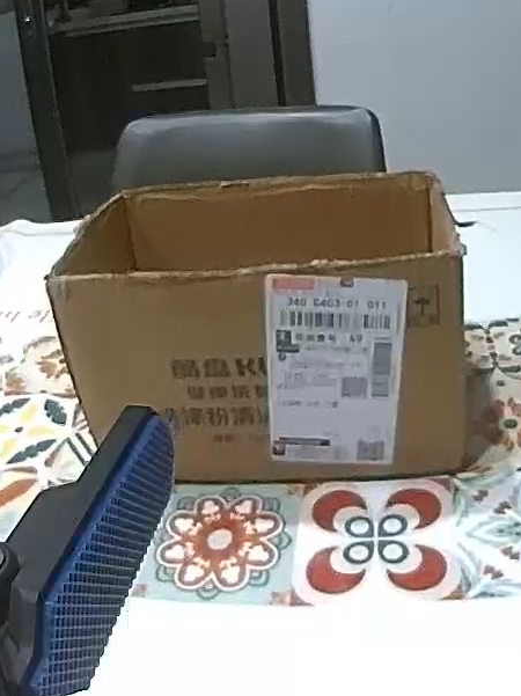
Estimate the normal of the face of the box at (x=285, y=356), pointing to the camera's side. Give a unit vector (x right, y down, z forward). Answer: x=-0.12, y=0.54, z=-0.83
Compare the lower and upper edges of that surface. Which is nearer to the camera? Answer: upper
